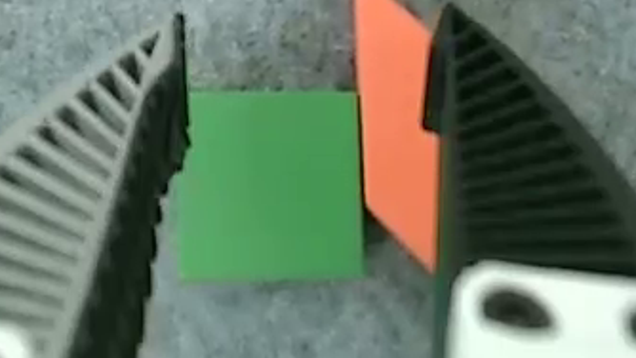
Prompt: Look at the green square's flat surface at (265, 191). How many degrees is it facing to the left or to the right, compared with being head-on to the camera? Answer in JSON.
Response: {"direction": "none", "degrees": 0}

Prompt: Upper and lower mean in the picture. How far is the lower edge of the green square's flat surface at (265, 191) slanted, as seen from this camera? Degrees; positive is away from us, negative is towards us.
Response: 1

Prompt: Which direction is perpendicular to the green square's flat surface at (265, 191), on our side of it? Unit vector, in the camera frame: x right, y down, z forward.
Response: (0.06, 0.01, -1.00)

